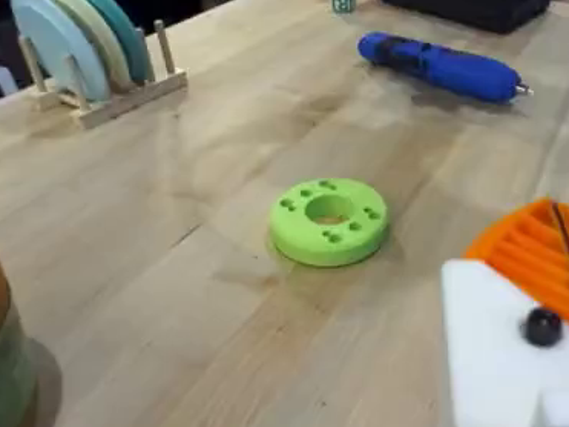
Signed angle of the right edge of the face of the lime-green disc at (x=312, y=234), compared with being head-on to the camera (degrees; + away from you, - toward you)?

-7

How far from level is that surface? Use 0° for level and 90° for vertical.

0 deg.

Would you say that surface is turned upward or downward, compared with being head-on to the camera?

Upward.

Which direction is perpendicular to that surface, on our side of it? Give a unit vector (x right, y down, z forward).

x=-0.10, y=-0.78, z=-0.61

